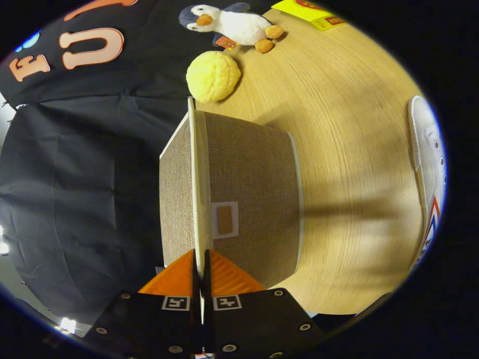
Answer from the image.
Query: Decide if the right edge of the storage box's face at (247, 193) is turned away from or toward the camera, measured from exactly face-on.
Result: away from the camera
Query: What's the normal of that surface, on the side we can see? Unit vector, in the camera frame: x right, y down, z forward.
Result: (0.66, -0.13, -0.74)
